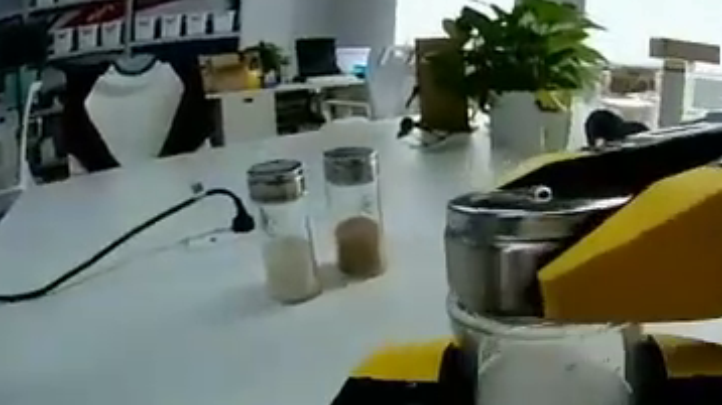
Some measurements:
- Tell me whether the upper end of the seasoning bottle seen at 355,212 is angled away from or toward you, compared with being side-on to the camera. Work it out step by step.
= Ends: upper 350,148; lower 363,276
Axis, lower to upper (right, down, forward): x=-0.08, y=-0.94, z=-0.33
Result: Toward
